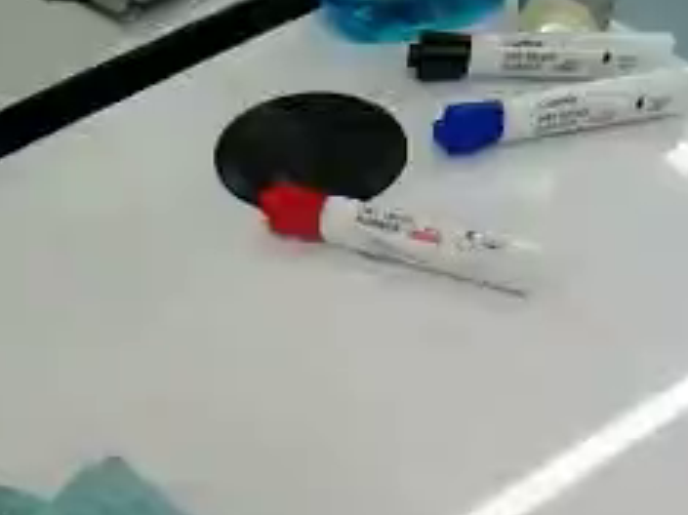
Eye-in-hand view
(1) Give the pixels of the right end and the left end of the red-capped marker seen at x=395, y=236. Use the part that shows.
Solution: x=534, y=271 and x=258, y=201
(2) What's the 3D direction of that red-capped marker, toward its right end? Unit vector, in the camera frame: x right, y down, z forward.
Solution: (0.93, 0.24, -0.29)
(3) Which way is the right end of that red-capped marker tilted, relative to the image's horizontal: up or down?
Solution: Down.
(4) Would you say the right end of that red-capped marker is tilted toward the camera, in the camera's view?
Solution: Yes.
